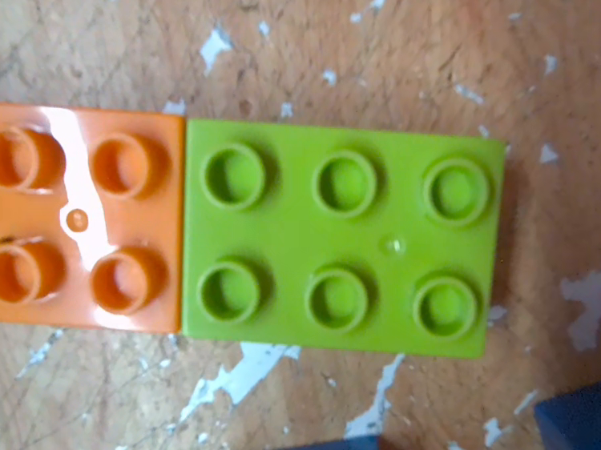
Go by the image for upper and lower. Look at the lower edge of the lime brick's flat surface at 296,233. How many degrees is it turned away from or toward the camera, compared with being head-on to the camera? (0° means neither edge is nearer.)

6 degrees away

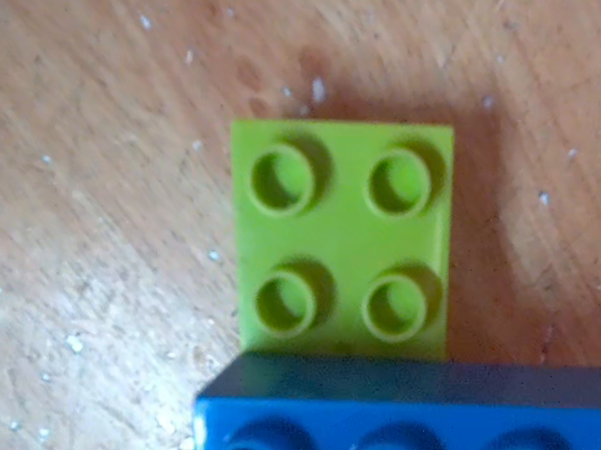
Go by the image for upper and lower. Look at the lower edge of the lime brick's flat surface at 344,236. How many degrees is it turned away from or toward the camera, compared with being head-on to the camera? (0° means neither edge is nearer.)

6 degrees away

